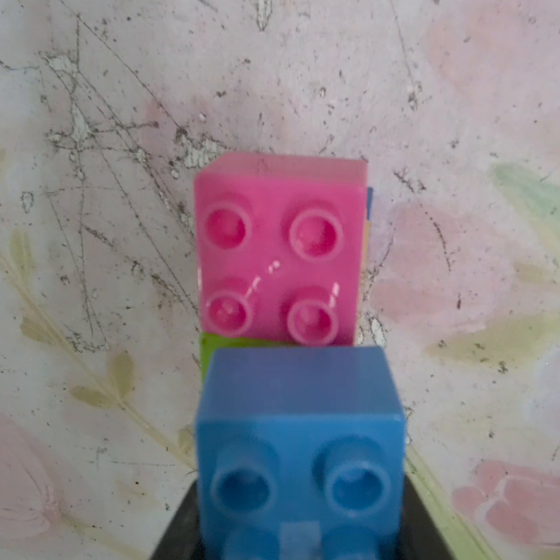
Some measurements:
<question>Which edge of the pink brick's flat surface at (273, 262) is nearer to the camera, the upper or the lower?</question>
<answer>the upper edge</answer>
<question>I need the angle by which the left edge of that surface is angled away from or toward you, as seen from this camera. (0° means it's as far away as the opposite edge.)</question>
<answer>away from me by 5°</answer>
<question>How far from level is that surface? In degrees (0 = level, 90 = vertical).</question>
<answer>11°</answer>
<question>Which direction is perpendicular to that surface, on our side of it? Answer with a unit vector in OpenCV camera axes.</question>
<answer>[-0.07, 0.31, -0.95]</answer>
